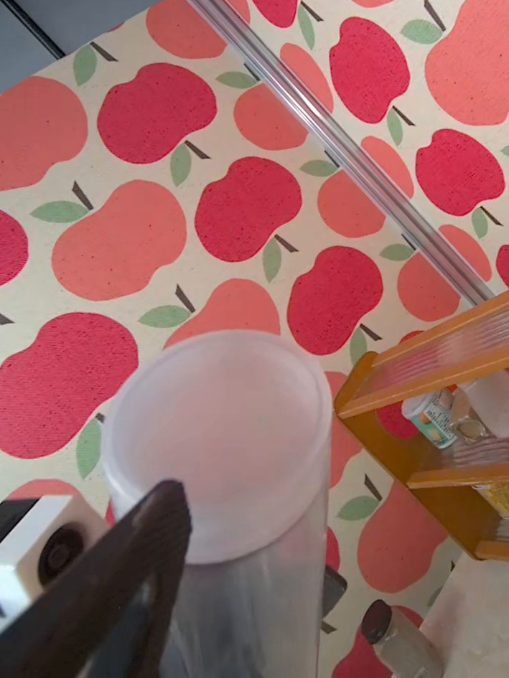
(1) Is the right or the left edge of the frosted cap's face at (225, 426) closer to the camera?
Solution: Right
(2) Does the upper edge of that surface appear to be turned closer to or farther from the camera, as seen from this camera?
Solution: Farther
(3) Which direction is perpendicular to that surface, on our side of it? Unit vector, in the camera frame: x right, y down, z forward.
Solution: [-0.17, -0.42, -0.89]
